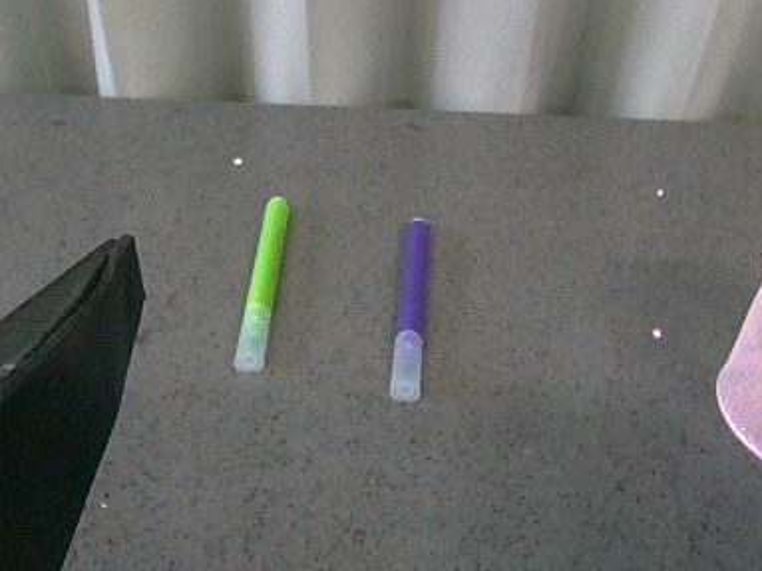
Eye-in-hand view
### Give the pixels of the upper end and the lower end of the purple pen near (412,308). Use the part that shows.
(418,219) and (404,401)

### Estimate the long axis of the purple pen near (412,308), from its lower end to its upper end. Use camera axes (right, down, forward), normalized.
x=0.09, y=-0.71, z=0.70

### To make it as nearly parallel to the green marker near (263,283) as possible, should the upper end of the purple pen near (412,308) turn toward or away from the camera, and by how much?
turn it 3° toward the camera

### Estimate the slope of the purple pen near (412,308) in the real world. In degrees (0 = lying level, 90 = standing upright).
1°

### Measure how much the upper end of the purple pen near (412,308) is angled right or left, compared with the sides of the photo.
4° right

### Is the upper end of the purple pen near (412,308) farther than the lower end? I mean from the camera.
yes

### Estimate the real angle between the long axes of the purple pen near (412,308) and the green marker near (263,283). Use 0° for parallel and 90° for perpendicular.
5°

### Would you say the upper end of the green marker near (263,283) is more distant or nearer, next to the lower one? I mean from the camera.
more distant

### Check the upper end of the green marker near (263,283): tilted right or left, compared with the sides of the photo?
right

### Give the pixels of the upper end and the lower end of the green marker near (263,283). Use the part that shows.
(279,197) and (247,372)

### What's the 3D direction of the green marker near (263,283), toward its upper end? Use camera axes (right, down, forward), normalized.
x=0.02, y=-0.75, z=0.66

